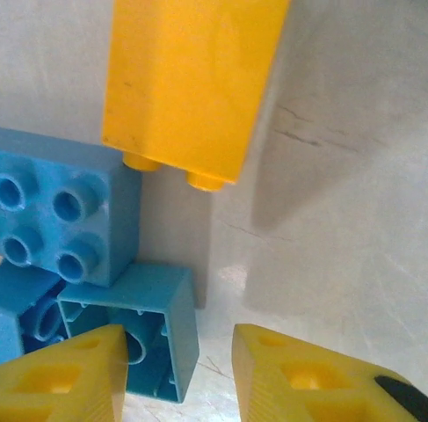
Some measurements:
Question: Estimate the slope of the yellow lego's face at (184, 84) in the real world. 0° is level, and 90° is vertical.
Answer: 1 degree

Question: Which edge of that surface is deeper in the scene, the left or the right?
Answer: The left edge

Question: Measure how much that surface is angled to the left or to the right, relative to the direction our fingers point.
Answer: 19 degrees to the left

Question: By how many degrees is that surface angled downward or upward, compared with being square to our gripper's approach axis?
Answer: 2 degrees upward

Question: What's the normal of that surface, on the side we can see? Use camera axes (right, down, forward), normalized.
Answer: x=-0.23, y=0.39, z=-0.89

